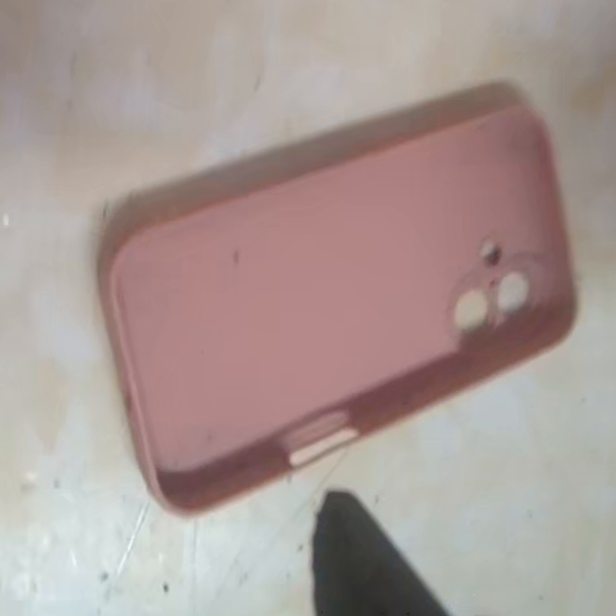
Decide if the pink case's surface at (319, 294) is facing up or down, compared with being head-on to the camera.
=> Down.
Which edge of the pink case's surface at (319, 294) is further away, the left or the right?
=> The right edge.
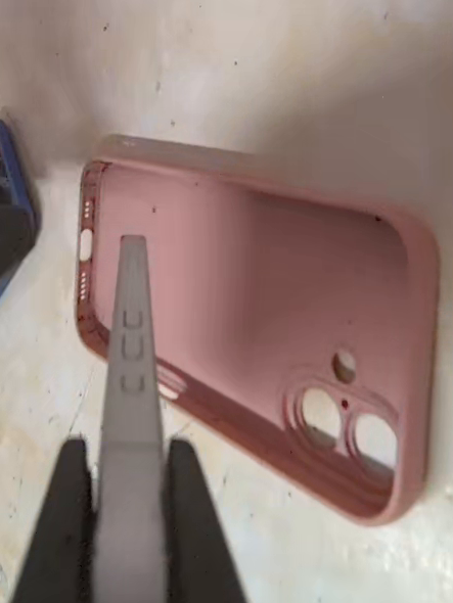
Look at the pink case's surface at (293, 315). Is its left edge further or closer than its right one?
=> Further.
